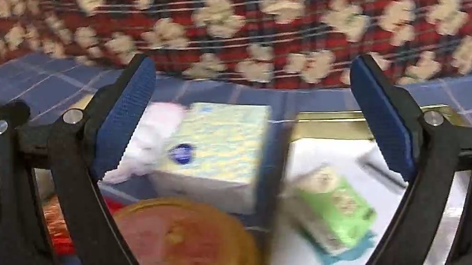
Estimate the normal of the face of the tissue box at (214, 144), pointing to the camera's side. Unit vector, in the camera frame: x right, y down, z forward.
[-0.06, -0.78, -0.62]
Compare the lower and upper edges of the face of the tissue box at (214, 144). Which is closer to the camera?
Lower.
